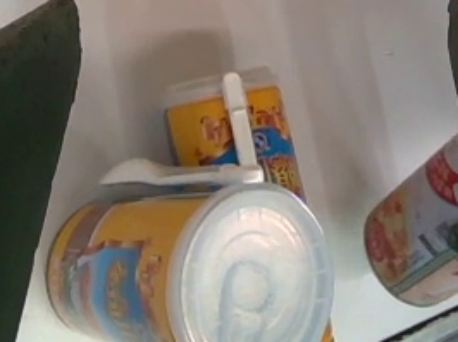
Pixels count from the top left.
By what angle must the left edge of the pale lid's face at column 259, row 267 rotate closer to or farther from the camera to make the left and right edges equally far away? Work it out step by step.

Normal (right, down, forward): x=0.46, y=0.00, z=-0.89
Result: Turn it 30° farther from the camera

